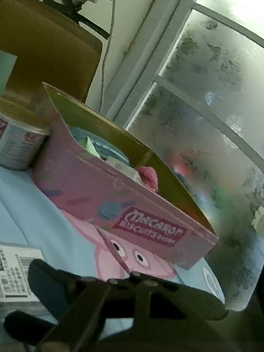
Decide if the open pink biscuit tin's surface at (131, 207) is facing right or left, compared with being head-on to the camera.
right

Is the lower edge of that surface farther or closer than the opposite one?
farther

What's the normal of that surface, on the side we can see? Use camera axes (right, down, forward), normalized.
[0.35, 0.50, -0.79]

